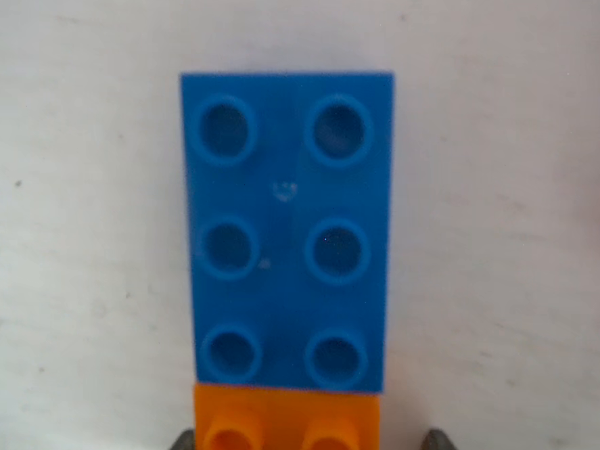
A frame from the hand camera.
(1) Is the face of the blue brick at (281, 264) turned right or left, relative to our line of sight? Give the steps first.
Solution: Normal (right, down, forward): x=-0.10, y=0.26, z=-0.96
Result: left
